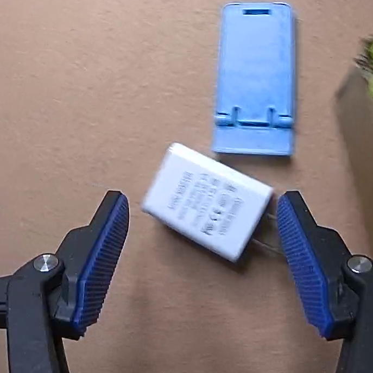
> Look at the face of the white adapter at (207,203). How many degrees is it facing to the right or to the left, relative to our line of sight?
left by 14°
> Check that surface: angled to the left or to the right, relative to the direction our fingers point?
left
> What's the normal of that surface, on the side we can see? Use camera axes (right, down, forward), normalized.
x=-0.30, y=0.01, z=-0.96
